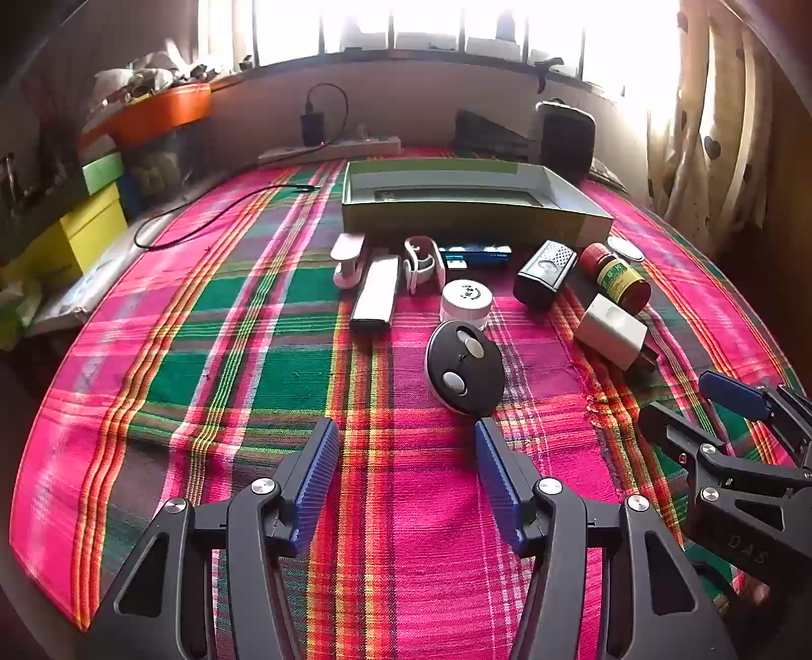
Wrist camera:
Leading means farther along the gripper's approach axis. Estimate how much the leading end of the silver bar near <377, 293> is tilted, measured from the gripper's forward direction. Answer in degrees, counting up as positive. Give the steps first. Ends: upper <389, 252>; lower <366, 334>
Axis, lower to upper (right, down, forward): x=0.10, y=-0.70, z=0.70
Fingers: x=-0.01, y=-0.22, z=0.98
Result: 32
